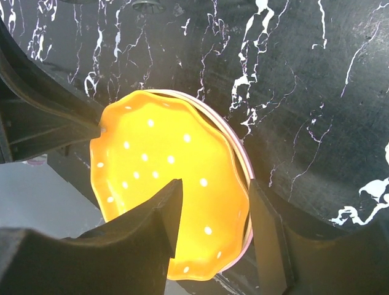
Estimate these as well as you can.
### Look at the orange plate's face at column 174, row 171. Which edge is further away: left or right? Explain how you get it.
Normal (right, down, forward): (-0.55, 0.22, -0.81)
Result: left

